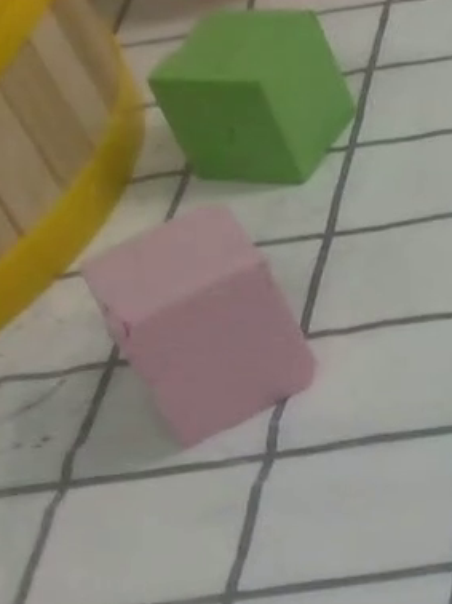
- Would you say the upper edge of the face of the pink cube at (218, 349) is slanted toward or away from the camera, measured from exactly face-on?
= toward
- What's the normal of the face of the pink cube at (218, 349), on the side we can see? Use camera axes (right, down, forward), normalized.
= (0.27, 0.48, -0.83)
